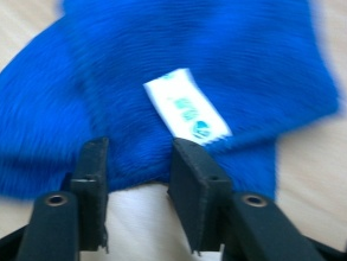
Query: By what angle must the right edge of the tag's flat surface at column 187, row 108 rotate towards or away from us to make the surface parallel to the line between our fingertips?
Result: Turn it 3 degrees towards us.
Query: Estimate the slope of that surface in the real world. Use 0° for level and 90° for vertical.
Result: 10 degrees.
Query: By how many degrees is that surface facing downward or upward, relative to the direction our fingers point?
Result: 35 degrees up.
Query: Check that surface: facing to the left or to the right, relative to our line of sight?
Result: Right.
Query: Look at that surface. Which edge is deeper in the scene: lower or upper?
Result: Upper.
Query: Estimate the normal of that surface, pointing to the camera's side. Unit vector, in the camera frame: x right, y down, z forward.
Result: x=0.26, y=-0.35, z=-0.90
